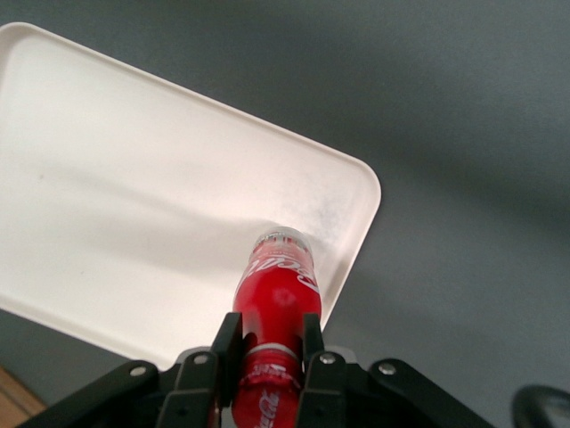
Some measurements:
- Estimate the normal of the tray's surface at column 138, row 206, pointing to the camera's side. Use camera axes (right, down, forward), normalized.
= (-0.02, 0.14, -0.99)
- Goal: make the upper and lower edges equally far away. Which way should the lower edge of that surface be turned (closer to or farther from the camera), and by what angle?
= turn it closer to the camera by 8 deg
